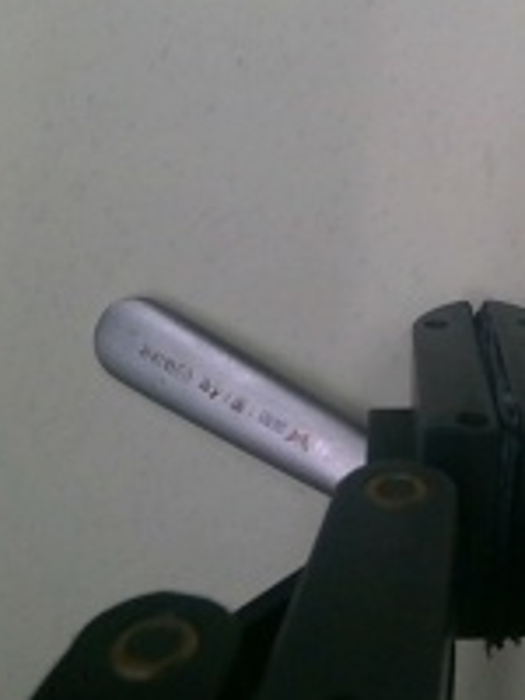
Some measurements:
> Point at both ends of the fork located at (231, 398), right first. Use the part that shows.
(357, 473) and (98, 319)
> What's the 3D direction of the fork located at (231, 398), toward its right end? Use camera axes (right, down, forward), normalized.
[0.83, 0.49, -0.27]
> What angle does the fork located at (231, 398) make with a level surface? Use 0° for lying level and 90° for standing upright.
0 degrees
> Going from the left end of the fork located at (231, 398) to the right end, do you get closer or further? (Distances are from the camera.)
Closer
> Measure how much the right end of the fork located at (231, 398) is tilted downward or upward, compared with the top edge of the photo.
31 degrees down
